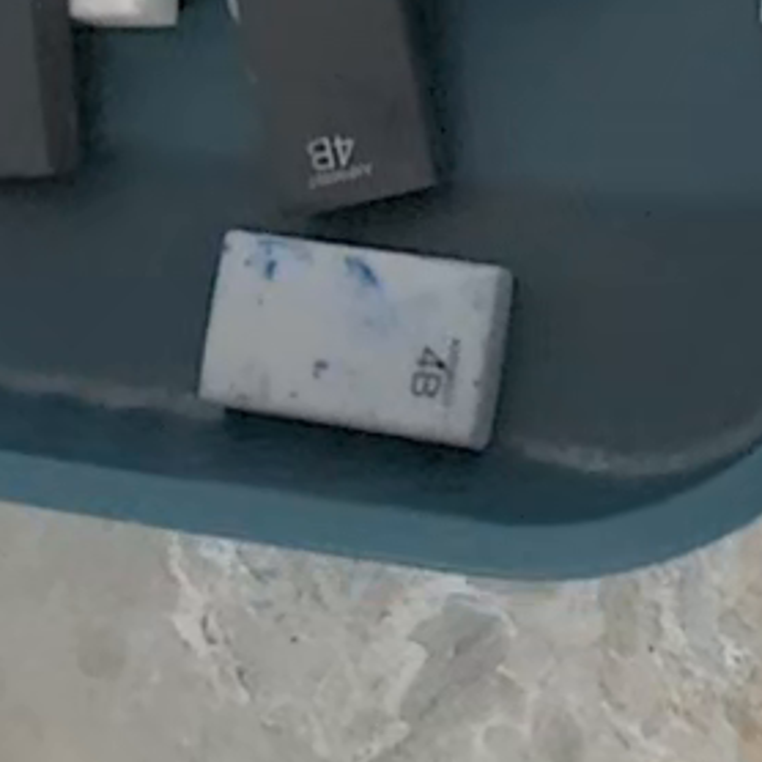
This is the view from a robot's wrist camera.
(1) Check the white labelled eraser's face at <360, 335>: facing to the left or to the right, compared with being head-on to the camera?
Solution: To the left.
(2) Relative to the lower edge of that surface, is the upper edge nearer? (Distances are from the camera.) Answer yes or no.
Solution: No.
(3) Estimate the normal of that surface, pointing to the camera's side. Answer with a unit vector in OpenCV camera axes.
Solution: [-0.34, -0.12, -0.93]
